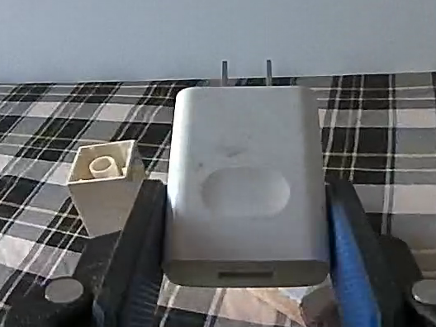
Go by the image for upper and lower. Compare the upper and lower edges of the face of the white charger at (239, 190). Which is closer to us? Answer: lower
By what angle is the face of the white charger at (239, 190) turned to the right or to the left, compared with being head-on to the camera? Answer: 3° left
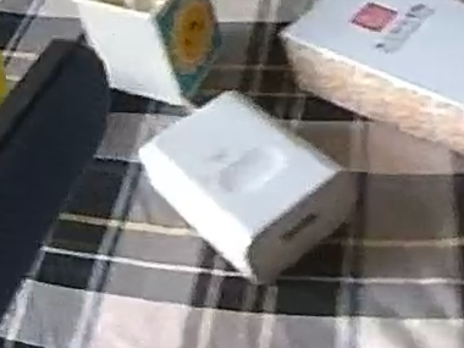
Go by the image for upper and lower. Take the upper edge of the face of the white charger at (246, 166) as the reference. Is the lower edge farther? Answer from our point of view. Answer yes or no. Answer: no
